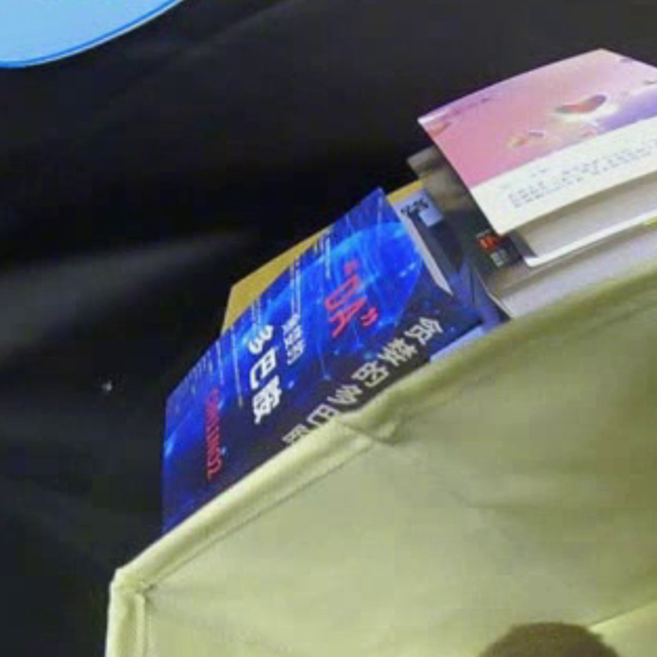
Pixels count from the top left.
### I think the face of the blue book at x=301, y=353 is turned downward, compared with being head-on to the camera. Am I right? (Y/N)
N

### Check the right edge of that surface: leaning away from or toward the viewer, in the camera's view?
toward

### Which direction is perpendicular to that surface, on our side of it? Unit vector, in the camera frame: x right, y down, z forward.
x=-0.77, y=-0.45, z=-0.44

